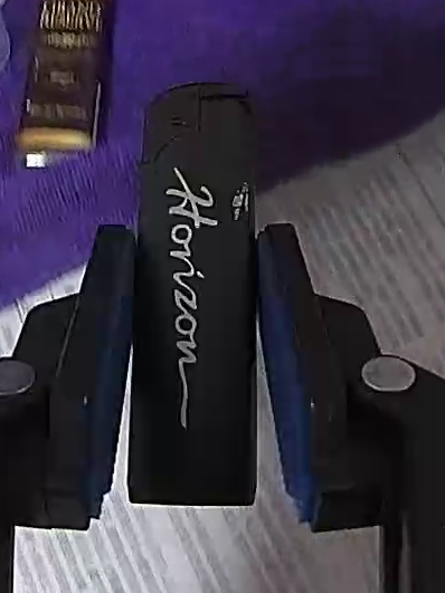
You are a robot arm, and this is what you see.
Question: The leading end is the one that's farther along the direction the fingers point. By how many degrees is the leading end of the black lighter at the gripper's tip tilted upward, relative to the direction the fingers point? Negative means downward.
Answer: 44

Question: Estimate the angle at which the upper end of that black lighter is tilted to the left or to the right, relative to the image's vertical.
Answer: Right by 1 degree.

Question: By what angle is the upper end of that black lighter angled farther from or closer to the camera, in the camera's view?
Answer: Farther by 13 degrees.

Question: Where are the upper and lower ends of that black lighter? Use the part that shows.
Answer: column 202, row 84 and column 192, row 505

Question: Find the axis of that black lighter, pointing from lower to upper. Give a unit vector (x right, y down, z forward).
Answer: [0.01, -0.98, 0.20]

